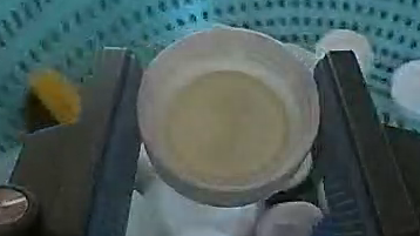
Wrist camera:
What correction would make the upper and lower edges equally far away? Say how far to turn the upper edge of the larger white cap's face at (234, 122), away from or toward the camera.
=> Turn it toward the camera by 18°.
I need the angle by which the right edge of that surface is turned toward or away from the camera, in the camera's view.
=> Away by 4°.
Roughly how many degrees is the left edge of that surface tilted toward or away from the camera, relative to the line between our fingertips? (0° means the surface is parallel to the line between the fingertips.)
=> Toward by 2°.
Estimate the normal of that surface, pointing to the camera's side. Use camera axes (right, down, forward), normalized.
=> (0.04, -0.31, -0.95)
